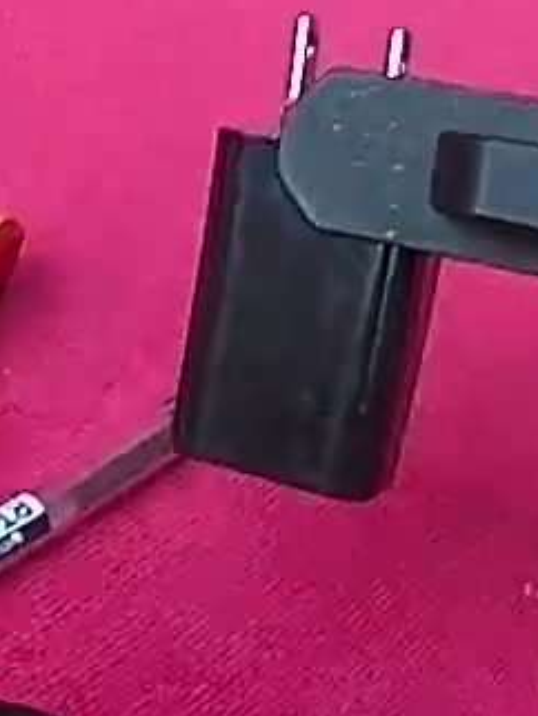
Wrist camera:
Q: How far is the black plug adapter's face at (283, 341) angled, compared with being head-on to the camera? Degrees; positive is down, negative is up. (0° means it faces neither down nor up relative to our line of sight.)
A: 5
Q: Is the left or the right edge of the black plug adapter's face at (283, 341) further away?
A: left
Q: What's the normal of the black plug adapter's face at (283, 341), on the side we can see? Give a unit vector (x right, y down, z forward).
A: [-0.35, 0.10, -0.93]
